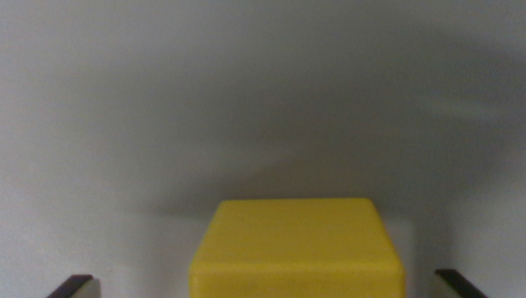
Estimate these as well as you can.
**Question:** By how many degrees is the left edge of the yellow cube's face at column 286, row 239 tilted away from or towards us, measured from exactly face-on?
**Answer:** 3 degrees away from us

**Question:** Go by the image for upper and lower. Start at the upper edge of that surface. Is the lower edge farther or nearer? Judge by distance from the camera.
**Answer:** nearer

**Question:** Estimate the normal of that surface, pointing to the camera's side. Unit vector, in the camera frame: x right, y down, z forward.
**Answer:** x=-0.04, y=-0.97, z=-0.25

